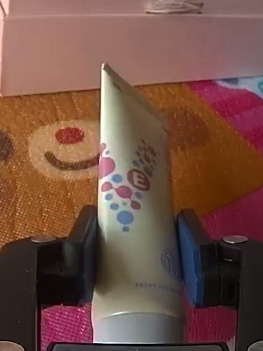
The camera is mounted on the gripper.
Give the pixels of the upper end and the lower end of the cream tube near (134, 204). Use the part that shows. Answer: (126, 63) and (142, 345)
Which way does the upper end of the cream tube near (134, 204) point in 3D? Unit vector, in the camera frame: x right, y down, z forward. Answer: (-0.04, -0.79, 0.62)
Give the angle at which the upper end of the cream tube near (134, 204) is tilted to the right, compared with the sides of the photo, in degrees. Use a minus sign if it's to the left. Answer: -3
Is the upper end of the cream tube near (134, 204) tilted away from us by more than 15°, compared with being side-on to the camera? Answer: Yes
